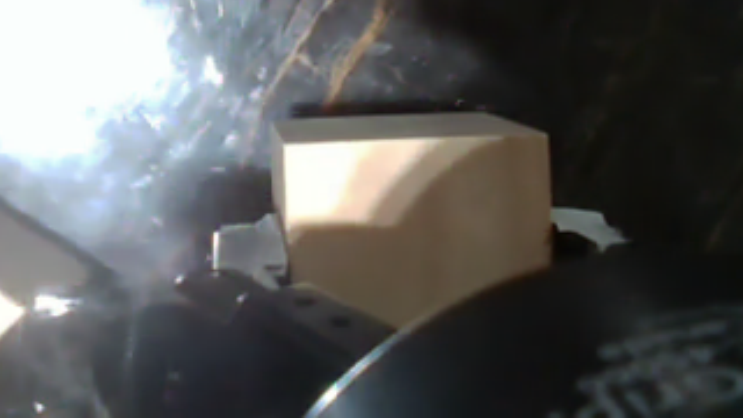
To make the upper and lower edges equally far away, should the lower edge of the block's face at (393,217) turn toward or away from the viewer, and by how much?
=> Turn it 13 degrees toward the viewer.
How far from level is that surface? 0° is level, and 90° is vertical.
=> 2 degrees.
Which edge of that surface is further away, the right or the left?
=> The right edge.
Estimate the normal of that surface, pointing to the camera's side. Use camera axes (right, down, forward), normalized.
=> [0.13, 0.21, -0.97]
